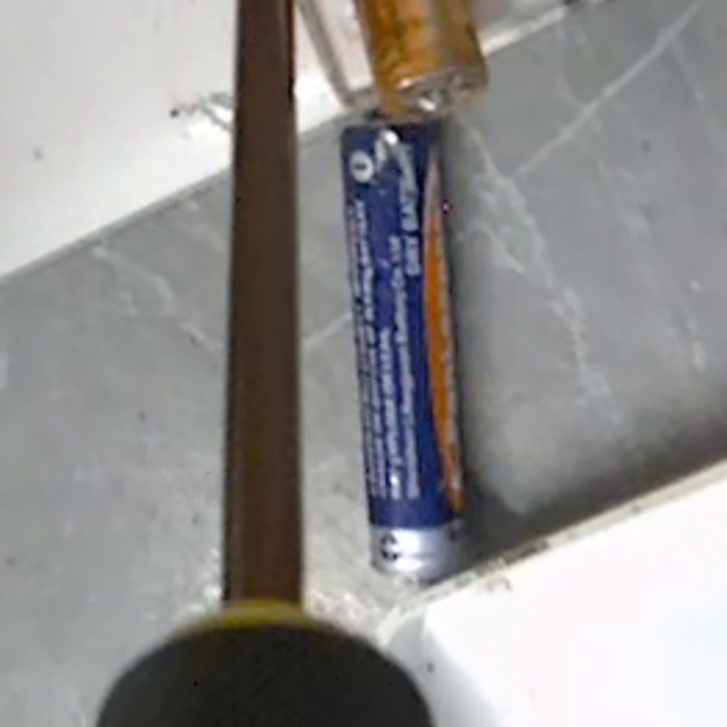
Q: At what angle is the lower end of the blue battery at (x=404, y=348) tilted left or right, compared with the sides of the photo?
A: Right by 4 degrees.
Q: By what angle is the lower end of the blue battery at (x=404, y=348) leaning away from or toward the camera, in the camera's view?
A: Away by 6 degrees.
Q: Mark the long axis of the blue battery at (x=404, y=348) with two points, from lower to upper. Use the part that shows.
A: (x=418, y=578) and (x=390, y=126)
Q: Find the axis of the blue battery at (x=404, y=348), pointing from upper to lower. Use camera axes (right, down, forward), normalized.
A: [0.06, 0.99, 0.12]
